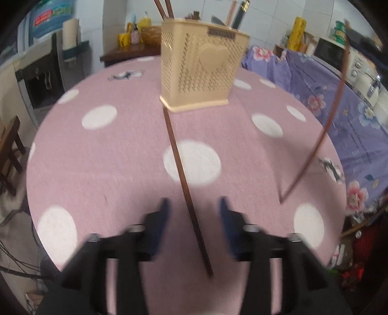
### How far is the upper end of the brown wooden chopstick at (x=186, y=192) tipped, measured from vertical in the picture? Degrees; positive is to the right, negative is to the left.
-15

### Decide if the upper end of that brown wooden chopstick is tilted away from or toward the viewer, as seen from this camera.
away from the viewer

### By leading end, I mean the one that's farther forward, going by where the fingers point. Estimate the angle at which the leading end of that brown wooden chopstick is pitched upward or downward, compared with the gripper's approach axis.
39 degrees upward

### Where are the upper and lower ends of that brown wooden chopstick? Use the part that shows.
(x=164, y=105) and (x=211, y=276)

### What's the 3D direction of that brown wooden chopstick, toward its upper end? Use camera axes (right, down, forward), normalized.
x=-0.26, y=-0.77, z=0.58

